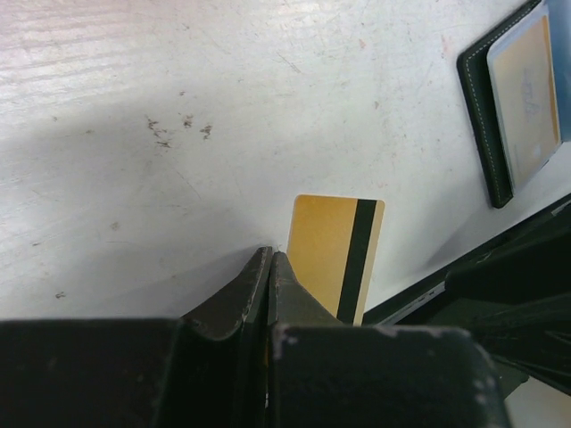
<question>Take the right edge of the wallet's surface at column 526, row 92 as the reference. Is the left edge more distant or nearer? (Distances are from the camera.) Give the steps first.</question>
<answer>Normal (right, down, forward): [0.50, 0.20, -0.84]
Result: nearer</answer>
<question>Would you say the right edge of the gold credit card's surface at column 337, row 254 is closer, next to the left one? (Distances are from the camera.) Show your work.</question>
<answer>Normal (right, down, forward): [0.48, 0.22, -0.85]
Result: no</answer>
